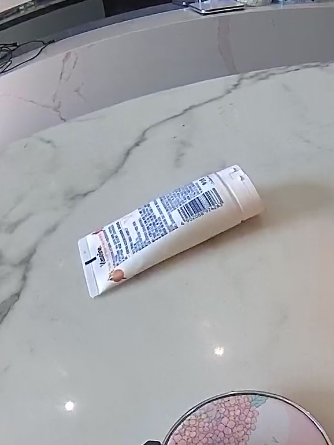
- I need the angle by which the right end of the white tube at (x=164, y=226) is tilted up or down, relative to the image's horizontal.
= Up by 27°.
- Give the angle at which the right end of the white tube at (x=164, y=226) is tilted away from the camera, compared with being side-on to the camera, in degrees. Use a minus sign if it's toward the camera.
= -8
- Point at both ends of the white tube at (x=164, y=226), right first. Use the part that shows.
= (x=253, y=184) and (x=78, y=274)
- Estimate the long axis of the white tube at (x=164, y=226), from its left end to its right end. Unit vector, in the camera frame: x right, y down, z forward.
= x=0.89, y=-0.45, z=-0.12
